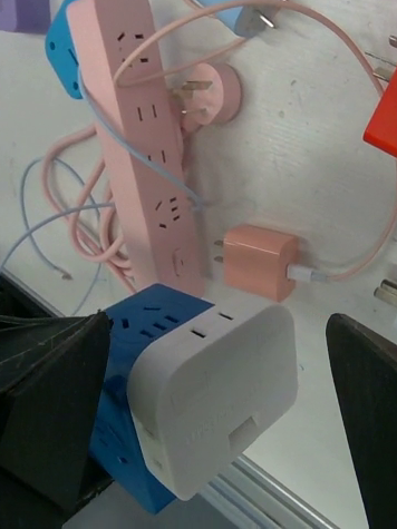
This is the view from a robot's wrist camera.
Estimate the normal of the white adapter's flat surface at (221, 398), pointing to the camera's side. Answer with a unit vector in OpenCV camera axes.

[0.64, 0.20, -0.74]

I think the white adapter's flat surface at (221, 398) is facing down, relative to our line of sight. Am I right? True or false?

true

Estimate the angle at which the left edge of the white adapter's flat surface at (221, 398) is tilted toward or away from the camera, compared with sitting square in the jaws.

toward by 43°

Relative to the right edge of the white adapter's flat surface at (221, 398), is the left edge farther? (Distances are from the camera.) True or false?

false

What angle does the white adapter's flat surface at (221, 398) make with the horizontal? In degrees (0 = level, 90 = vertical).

78°

